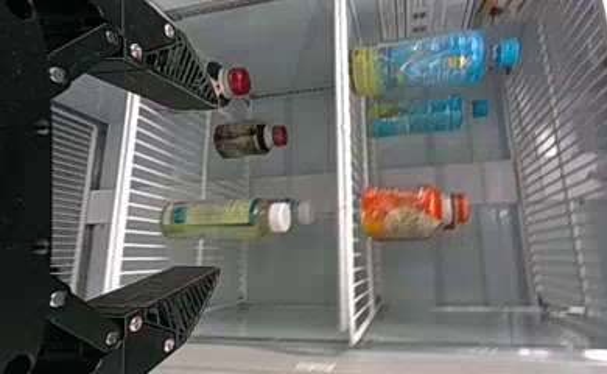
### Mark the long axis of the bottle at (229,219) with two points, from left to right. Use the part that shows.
(161,220) and (290,218)

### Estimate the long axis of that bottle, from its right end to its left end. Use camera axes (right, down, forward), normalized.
[-0.97, 0.03, 0.25]

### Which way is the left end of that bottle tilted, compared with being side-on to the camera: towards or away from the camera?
away from the camera

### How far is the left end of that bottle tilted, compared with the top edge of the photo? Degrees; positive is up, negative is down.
-1

